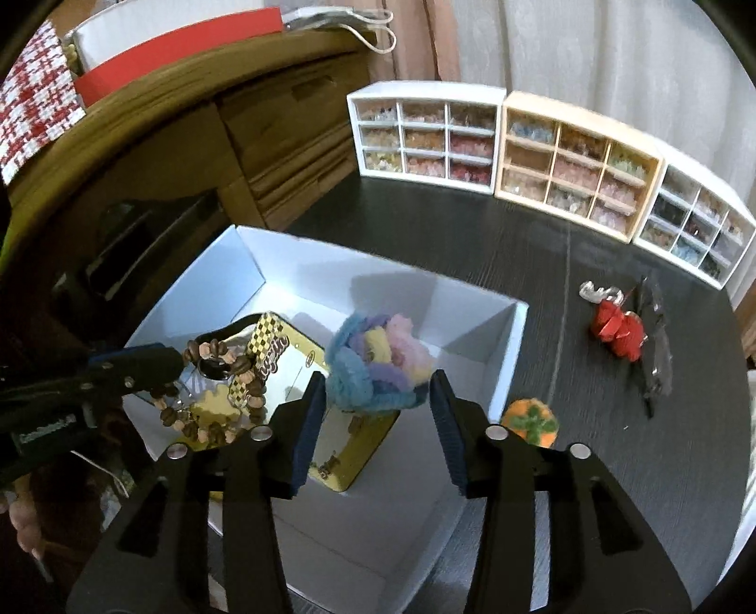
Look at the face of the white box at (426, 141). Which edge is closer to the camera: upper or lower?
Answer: the upper edge
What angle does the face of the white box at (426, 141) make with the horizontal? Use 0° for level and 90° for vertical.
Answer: 90°
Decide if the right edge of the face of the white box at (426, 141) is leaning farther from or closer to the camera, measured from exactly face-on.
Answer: closer
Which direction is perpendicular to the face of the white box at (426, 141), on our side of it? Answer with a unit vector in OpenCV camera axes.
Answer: x=-0.41, y=0.74, z=-0.53
